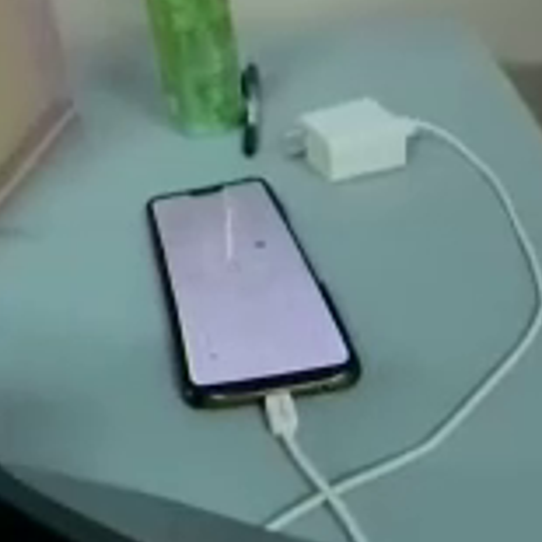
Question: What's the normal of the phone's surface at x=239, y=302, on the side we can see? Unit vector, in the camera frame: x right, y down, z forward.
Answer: x=0.02, y=-0.75, z=-0.66

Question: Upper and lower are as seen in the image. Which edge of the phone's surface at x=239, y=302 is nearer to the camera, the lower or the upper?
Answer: Lower.

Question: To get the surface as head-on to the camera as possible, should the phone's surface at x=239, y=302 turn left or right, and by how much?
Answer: 0 degrees.

